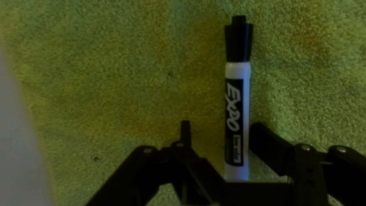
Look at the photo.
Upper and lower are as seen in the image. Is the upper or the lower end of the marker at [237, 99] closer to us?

Upper.

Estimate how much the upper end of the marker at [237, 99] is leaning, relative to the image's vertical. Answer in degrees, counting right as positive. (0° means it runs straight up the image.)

1

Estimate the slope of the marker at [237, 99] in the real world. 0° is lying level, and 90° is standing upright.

3 deg.

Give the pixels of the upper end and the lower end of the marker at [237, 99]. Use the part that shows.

[239, 15] and [235, 182]

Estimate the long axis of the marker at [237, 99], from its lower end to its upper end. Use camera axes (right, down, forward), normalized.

[-0.04, -0.97, -0.24]

